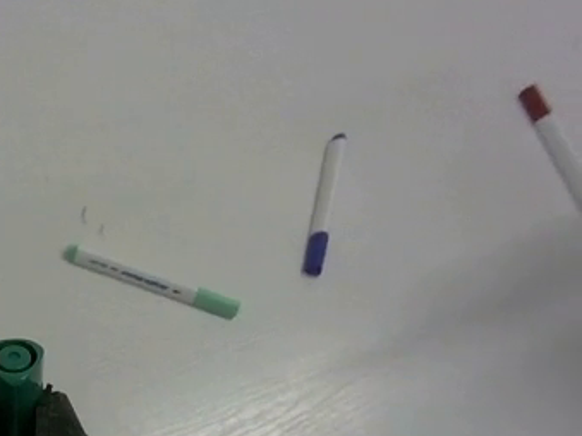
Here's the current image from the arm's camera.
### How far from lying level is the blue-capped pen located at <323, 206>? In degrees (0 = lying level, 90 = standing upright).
2°

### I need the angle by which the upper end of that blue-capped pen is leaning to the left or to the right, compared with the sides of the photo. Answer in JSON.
{"direction": "right", "degrees": 10}

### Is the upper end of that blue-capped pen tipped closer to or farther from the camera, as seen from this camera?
farther

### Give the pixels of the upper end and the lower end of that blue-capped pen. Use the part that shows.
<336, 134> and <310, 275>

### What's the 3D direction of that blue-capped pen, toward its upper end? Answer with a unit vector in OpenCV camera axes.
(0.14, -0.79, 0.60)

